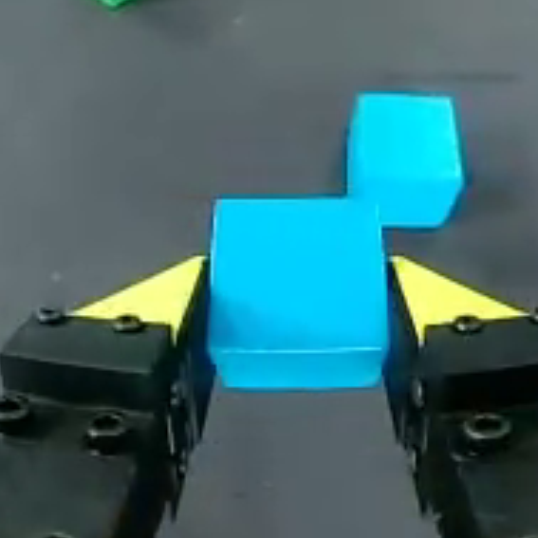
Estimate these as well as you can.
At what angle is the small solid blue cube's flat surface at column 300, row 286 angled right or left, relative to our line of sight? Left by 1°
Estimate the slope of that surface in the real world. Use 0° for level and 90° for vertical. 4°
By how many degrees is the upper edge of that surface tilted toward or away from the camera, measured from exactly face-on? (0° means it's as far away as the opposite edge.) Away by 21°
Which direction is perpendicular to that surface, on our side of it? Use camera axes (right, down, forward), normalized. x=-0.05, y=-0.39, z=-0.92
